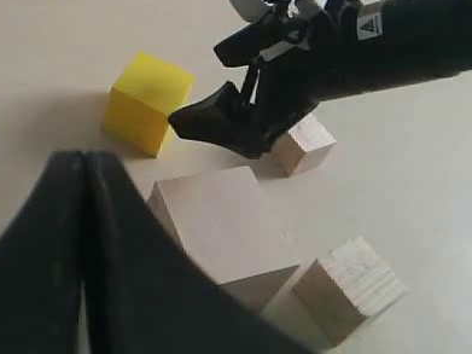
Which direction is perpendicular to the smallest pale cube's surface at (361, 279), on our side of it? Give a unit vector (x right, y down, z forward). x=0.33, y=-0.58, z=-0.74
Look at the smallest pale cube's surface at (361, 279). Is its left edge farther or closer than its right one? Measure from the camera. closer
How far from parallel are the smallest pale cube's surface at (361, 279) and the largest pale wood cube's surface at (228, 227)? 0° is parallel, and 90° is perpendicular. 1°
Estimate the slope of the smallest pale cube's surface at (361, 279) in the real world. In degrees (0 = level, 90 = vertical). 1°
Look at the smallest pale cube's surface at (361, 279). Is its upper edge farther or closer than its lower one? farther
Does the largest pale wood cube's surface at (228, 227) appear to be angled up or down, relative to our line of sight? up
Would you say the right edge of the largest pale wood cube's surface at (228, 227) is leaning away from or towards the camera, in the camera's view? away from the camera
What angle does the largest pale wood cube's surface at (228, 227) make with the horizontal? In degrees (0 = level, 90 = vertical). 1°
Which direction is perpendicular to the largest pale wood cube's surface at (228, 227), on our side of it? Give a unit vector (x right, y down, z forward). x=0.32, y=-0.57, z=-0.75
